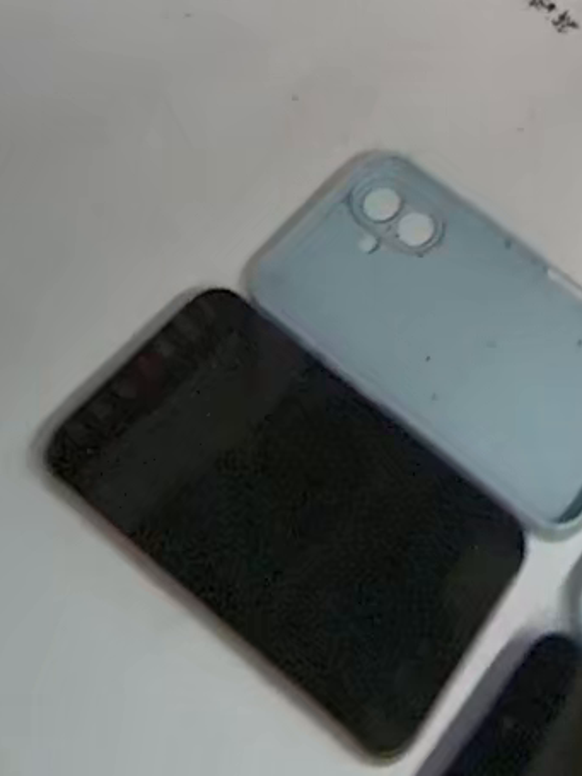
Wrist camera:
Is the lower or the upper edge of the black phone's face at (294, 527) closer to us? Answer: The lower edge
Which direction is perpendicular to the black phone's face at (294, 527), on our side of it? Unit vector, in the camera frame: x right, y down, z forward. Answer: [0.03, -0.47, -0.88]
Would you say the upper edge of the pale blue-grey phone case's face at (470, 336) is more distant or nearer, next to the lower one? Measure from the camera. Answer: More distant
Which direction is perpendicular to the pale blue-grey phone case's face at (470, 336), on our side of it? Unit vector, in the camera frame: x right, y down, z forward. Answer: [0.03, -0.49, -0.87]
